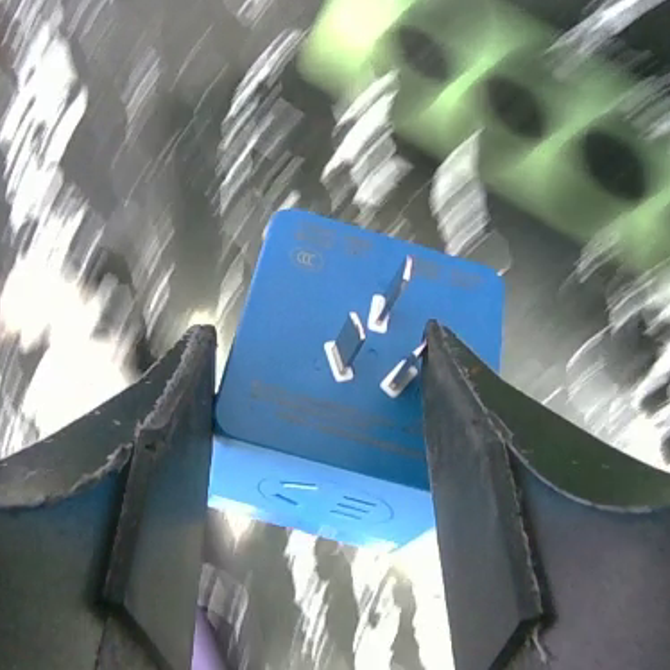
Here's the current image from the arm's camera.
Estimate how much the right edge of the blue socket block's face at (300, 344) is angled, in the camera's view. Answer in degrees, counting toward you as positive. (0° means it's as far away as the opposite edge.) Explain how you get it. Normal (right, down, forward): (0.19, -0.43, -0.88)
Result: -9
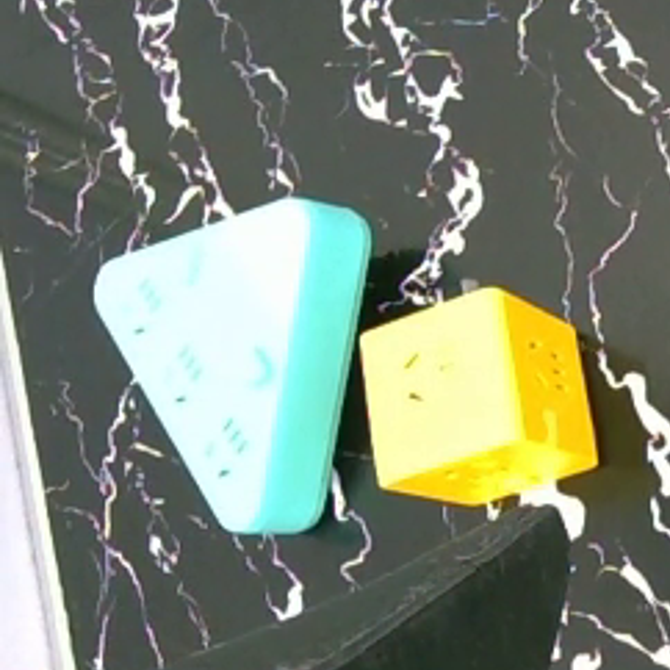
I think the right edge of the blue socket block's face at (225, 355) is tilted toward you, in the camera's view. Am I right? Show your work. Normal (right, down, forward): (-0.75, -0.13, -0.65)
Result: Yes
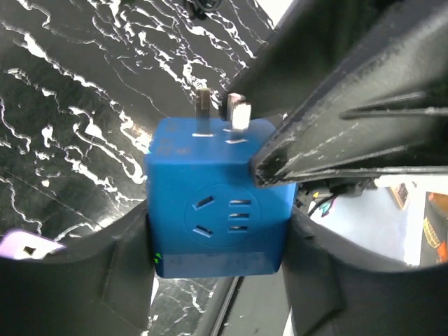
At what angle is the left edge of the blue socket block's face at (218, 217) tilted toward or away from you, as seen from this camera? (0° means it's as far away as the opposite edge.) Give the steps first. Normal (right, down, forward): (0.10, 0.42, -0.90)
Result: 6° toward
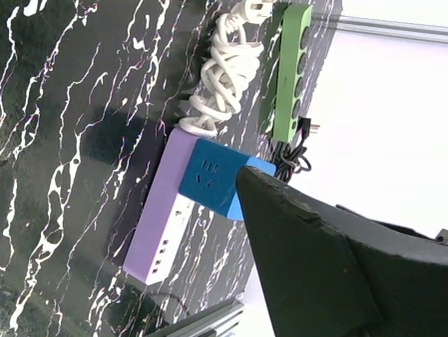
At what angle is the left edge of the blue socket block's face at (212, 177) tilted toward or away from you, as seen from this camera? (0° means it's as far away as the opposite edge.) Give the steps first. Normal (right, down, forward): (-0.51, -0.09, -0.86)
Result: 32° away
